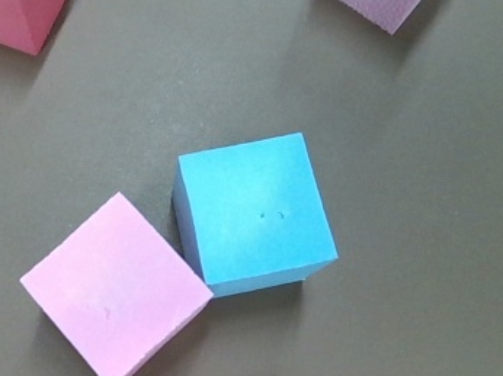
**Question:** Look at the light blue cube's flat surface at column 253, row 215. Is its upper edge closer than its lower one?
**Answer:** no

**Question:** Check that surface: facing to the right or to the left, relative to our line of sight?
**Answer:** right

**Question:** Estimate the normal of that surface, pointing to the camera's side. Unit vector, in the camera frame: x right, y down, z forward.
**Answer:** (0.15, -0.30, -0.94)

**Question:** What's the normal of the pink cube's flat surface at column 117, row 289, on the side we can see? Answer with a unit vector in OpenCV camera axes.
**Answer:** (0.15, -0.32, -0.93)

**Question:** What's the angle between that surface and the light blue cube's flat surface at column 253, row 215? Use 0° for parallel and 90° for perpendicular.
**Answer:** 1°

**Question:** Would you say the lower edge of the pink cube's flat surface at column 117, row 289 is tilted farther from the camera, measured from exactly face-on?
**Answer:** no

